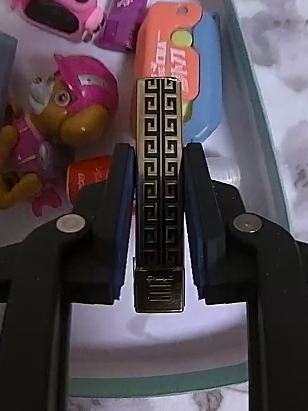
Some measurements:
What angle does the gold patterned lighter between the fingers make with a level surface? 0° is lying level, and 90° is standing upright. 0 degrees
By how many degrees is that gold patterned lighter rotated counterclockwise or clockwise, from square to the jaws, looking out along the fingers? 1 degree counterclockwise
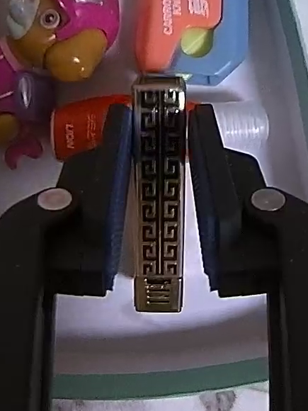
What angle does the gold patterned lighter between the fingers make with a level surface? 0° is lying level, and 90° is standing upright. 20 degrees
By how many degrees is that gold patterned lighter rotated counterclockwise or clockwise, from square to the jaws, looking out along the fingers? 1 degree clockwise
